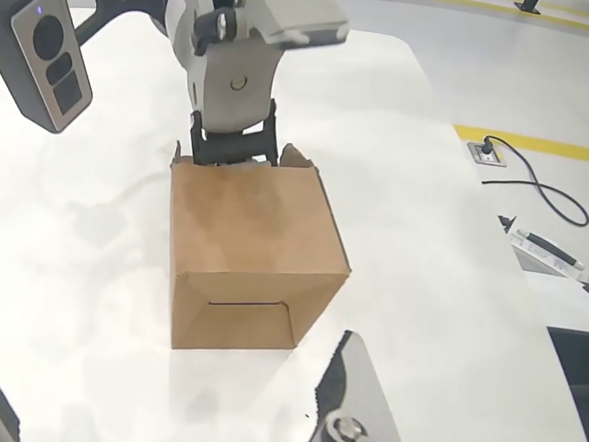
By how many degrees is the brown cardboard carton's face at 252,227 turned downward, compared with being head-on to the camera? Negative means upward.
-44
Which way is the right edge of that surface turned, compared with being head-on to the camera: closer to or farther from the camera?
Farther
